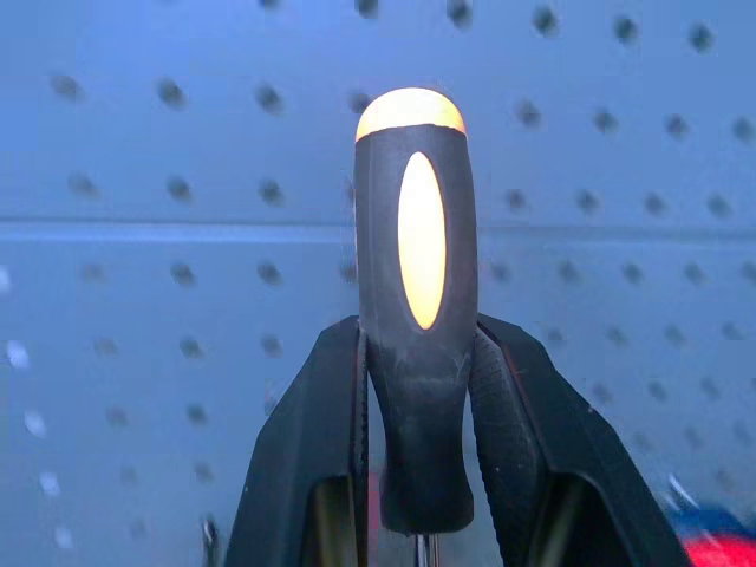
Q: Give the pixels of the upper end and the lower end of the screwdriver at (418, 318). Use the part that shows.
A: (407, 88) and (429, 565)
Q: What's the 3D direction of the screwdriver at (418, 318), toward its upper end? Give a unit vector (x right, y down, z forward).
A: (-0.04, -1.00, 0.04)
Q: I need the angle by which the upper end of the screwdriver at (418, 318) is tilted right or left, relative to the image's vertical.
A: Left by 3 degrees.
